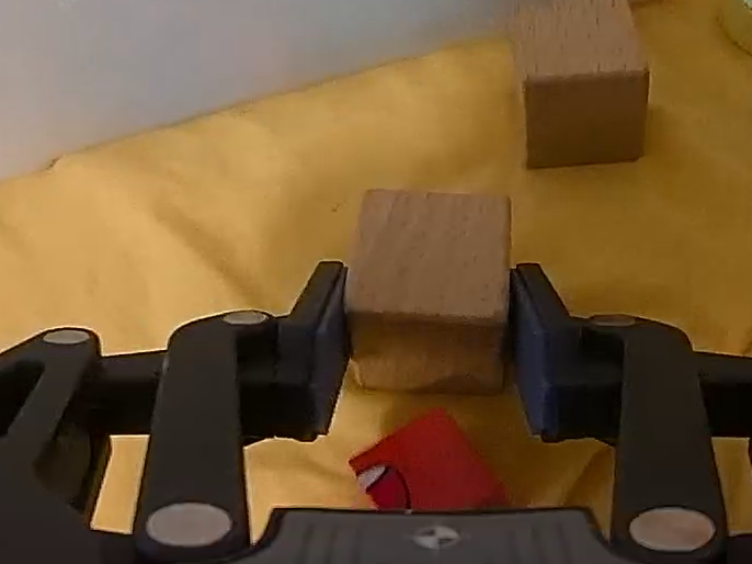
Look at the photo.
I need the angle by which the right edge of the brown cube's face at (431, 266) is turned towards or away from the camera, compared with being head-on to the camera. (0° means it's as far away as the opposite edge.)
5° towards
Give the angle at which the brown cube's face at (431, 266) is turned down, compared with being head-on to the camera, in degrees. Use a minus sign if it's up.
-38
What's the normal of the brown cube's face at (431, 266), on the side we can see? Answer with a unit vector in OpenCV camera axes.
x=-0.12, y=-0.59, z=-0.80
